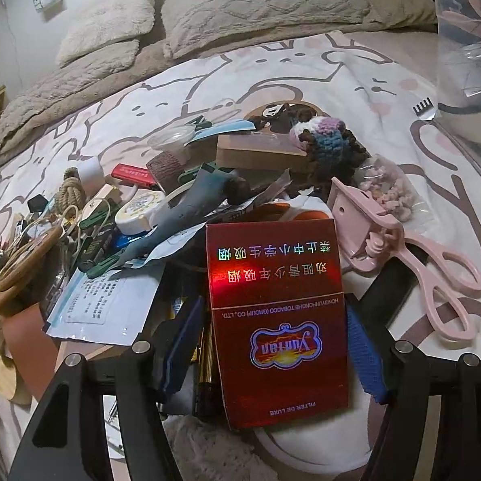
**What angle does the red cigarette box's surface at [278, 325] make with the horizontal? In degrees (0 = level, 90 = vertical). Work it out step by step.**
Normal (right, down, forward): (0.04, -0.15, -0.99)
Up: (-0.23, -0.55, -0.80)
Result: 30°

